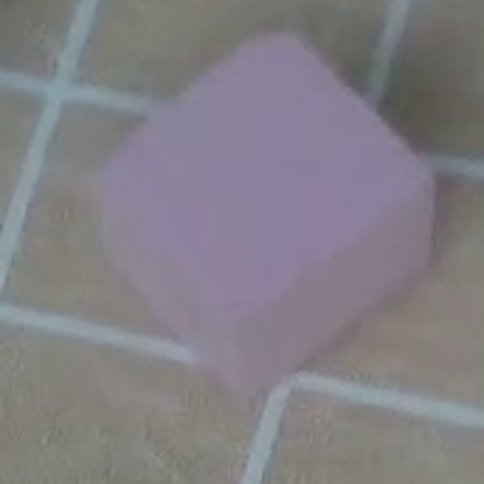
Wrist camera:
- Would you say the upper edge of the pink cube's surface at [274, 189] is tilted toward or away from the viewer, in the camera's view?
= away
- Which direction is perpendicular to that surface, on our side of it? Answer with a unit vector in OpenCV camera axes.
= (-0.06, -0.40, -0.92)
